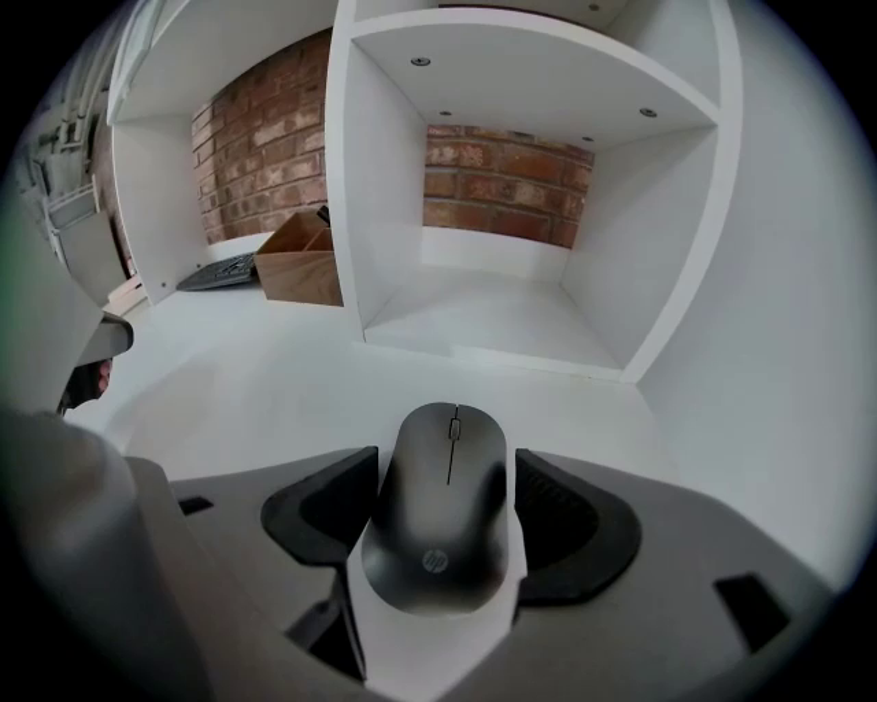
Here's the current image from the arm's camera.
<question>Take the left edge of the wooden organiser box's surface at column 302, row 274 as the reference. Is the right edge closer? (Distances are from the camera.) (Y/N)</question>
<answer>Y</answer>
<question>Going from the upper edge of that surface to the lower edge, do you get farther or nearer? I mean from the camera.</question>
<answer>Farther.</answer>
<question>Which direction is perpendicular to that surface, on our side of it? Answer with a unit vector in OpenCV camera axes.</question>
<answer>(-0.16, 0.62, -0.77)</answer>
